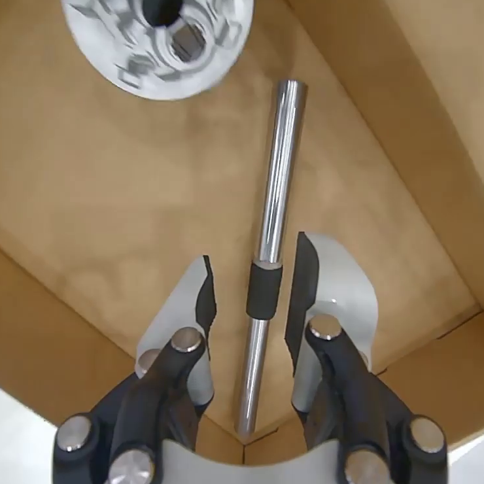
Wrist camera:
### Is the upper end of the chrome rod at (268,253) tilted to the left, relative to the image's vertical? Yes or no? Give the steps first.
Ends: upper (293,79); lower (242,439)
Result: no

